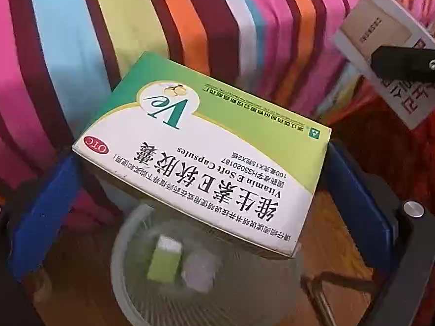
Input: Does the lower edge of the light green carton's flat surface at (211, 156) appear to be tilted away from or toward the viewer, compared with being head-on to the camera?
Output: toward
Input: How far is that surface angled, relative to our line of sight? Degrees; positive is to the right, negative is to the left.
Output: 8
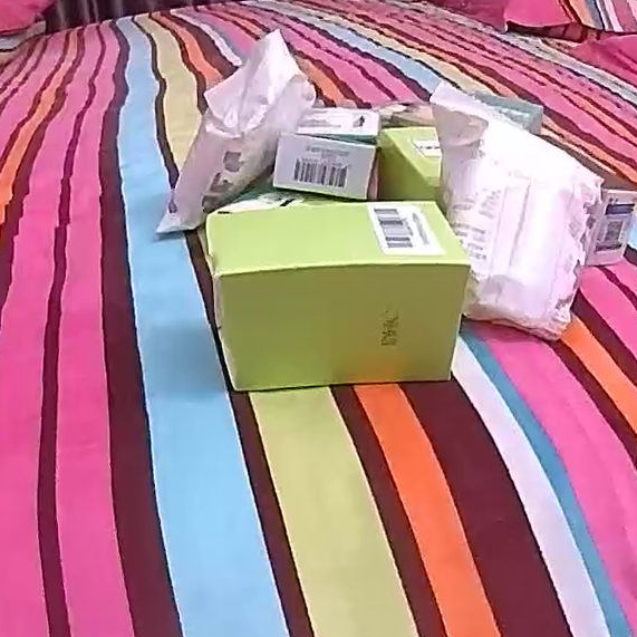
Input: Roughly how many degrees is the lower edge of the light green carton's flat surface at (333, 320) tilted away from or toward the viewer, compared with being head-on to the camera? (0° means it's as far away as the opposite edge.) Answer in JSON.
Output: {"direction": "away", "degrees": 35}
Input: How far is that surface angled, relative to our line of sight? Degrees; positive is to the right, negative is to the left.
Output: 8
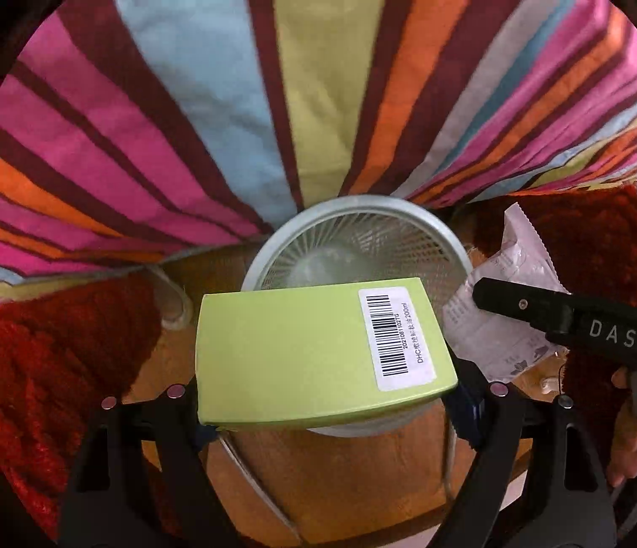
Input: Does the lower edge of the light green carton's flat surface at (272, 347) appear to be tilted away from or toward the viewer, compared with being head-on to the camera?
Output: toward
